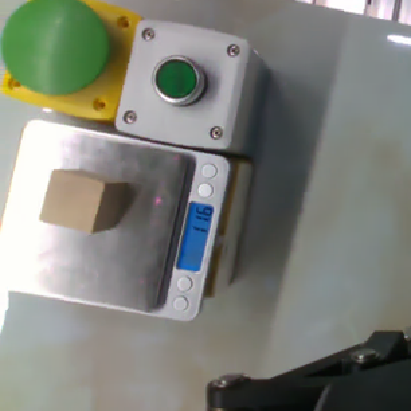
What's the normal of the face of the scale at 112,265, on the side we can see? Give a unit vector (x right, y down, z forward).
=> [-0.26, 0.02, -0.97]
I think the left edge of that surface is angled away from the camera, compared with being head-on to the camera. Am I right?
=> Yes.
